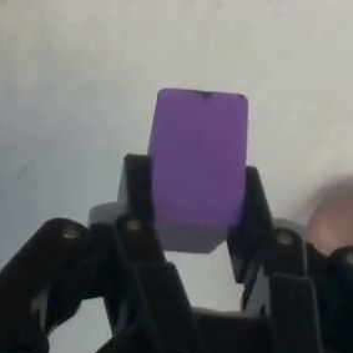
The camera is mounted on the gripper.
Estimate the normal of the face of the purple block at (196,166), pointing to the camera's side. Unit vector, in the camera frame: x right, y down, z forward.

[0.13, -0.44, -0.89]

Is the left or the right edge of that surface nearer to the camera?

The left edge

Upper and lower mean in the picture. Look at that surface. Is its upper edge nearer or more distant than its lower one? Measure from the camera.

More distant

